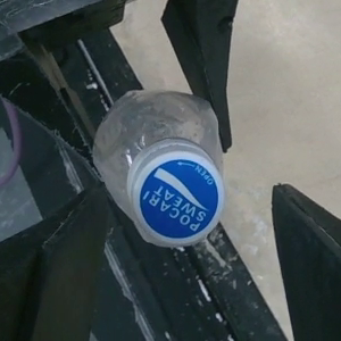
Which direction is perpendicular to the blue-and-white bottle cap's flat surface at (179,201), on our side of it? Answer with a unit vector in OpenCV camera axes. x=0.05, y=0.15, z=-0.99
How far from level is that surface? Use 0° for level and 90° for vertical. 25°.
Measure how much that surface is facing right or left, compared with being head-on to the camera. Right by 4°.
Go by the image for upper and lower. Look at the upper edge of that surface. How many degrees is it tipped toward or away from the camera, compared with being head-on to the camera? Toward by 12°.
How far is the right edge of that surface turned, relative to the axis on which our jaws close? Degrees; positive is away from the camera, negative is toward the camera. 5
